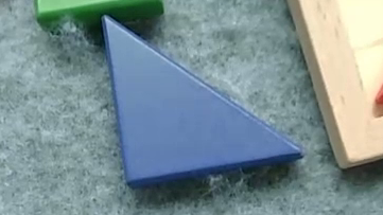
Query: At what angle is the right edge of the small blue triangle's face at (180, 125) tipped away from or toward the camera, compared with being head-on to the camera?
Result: 3 degrees toward the camera
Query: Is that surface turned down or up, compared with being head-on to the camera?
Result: up
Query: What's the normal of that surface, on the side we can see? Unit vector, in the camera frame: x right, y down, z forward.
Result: [-0.03, -0.33, -0.94]
